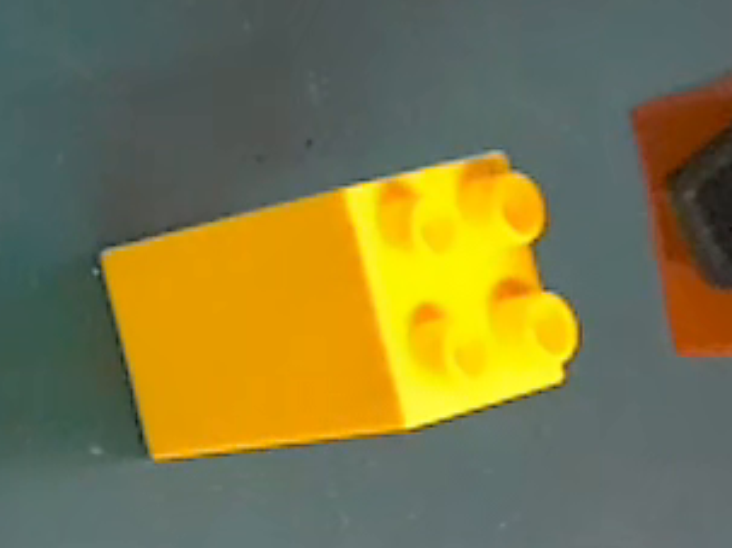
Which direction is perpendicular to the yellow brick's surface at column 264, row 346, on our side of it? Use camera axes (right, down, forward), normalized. (-0.59, 0.13, -0.80)
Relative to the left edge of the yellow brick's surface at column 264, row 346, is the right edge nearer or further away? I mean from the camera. Nearer.
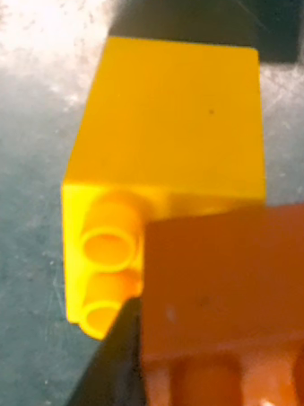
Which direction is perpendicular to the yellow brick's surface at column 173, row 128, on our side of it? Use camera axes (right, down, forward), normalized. (0.02, -0.65, -0.76)
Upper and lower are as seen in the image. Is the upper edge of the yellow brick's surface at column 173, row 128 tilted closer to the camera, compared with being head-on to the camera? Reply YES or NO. NO
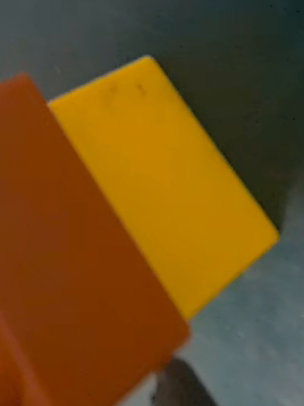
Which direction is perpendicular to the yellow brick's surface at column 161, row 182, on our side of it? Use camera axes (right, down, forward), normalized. (0.59, -0.44, -0.68)
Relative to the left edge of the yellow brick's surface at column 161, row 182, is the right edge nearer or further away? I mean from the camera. Further away.
